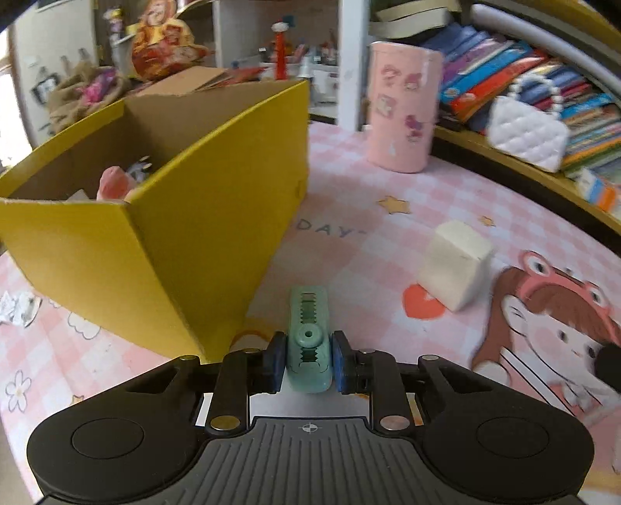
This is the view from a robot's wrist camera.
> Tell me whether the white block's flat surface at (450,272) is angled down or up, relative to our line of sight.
Down
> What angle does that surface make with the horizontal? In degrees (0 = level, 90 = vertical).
90 degrees
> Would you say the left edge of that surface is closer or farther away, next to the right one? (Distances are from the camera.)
Farther away
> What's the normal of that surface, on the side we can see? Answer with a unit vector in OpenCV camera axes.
(-0.81, 0.39, -0.44)
